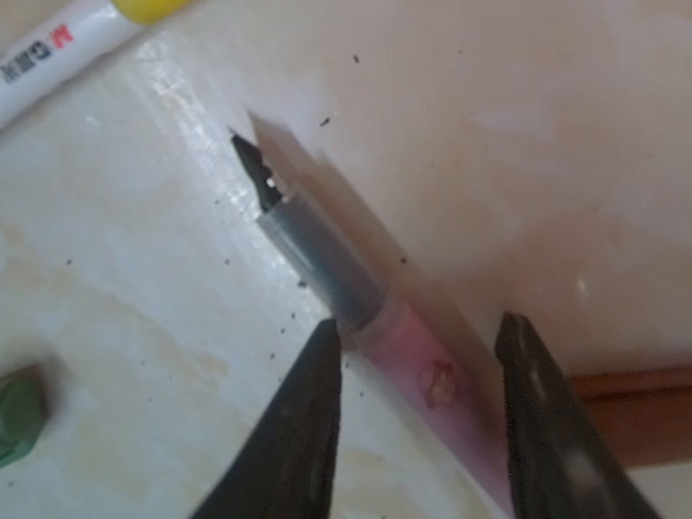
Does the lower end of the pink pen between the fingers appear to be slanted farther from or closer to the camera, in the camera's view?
Farther
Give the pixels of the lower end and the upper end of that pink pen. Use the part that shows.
<524, 492> and <227, 141>
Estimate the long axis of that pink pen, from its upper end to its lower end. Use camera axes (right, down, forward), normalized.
(0.67, 0.71, 0.23)
